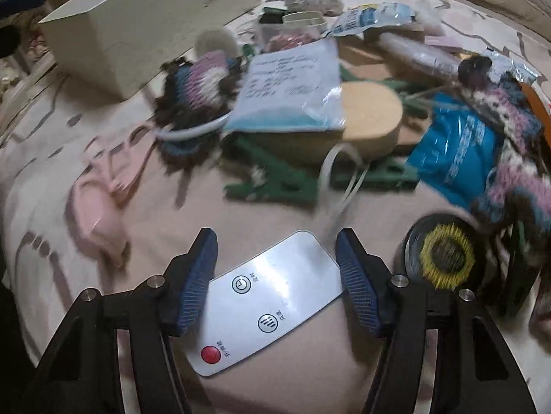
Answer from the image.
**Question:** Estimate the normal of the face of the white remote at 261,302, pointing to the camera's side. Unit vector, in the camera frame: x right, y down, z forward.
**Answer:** [-0.08, -0.44, -0.89]

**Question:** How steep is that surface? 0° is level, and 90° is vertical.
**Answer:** 2 degrees

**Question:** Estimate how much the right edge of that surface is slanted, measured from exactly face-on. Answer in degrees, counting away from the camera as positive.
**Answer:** -8

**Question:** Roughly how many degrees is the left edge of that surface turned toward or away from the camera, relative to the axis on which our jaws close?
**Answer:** away by 5 degrees

